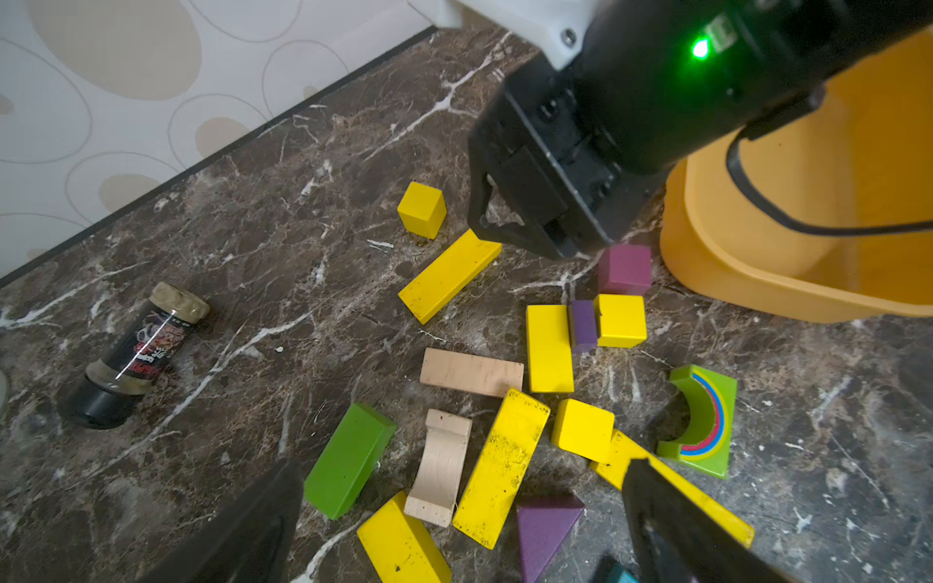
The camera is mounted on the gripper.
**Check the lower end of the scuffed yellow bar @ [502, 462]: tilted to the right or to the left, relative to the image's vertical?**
left

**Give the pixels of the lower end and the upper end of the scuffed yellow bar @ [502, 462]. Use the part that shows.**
[472, 540] and [528, 395]

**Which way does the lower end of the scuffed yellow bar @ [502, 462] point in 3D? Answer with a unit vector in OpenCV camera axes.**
[-0.41, 0.90, -0.12]

